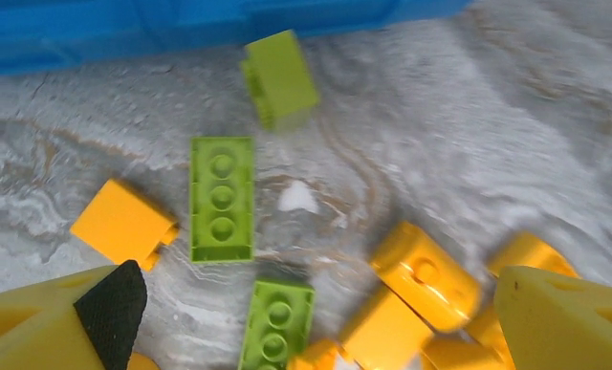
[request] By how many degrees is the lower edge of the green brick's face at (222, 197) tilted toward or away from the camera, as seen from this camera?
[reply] 4° away
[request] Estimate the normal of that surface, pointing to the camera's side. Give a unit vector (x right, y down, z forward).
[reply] (0.08, 0.03, -1.00)
